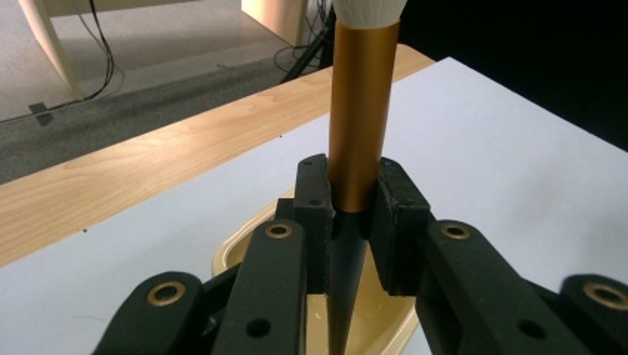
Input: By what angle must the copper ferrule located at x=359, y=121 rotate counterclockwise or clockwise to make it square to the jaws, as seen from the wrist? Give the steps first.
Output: Ends: lower x=349, y=211; upper x=369, y=21
Axis, upper to lower (right, down, forward): [-0.04, 0.90, 0.44]
Fingers: [0.00, -0.30, 0.95]
Result: turn it counterclockwise by 2 degrees
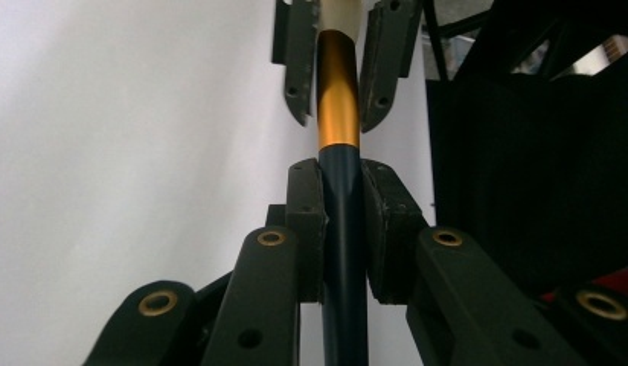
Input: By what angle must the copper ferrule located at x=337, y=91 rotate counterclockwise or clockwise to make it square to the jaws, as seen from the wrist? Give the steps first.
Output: Ends: upper x=334, y=30; lower x=339, y=148
Axis, lower to upper (right, down, forward): [-0.02, -0.97, 0.23]
Fingers: [-0.03, -0.30, 0.95]
Result: turn it clockwise by 1 degree
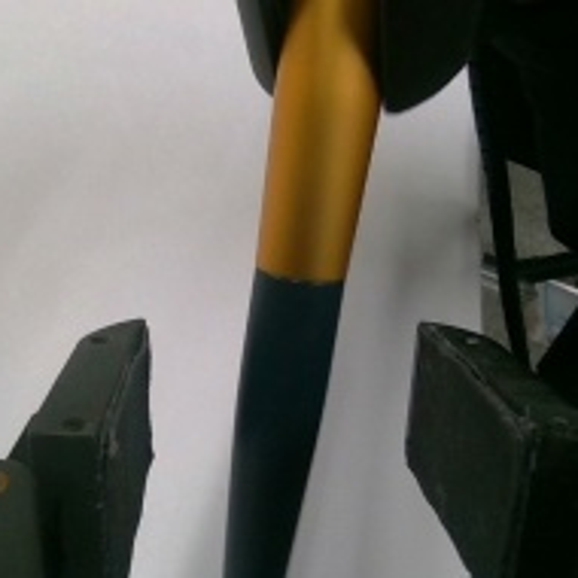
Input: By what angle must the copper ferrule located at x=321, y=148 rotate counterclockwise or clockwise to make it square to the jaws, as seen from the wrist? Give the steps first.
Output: Ends: lower x=308, y=280; upper x=335, y=0
Axis, upper to lower (right, down, forward): [-0.08, 0.98, 0.20]
Fingers: [-0.11, -0.19, 0.98]
Result: turn it counterclockwise by 3 degrees
